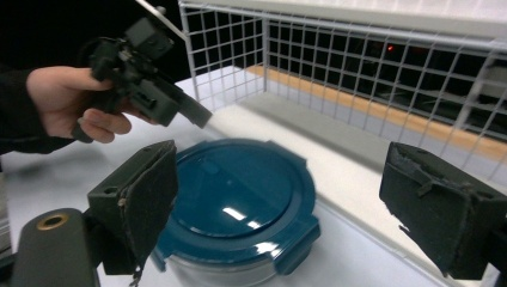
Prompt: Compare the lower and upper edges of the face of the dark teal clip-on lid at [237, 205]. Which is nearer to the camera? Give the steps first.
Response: Normal (right, down, forward): x=-0.02, y=-0.81, z=-0.59
Result: the lower edge

